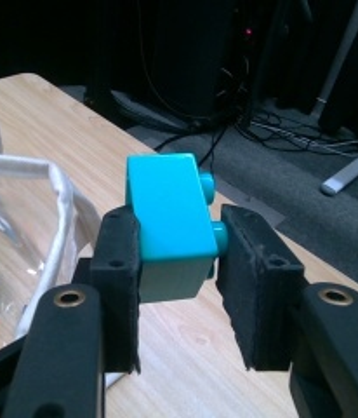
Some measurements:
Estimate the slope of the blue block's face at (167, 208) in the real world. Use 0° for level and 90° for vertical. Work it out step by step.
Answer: Normal (right, down, forward): [0.06, -0.43, -0.90]
Up: [0.17, -0.73, -0.66]
Result: 23 degrees.
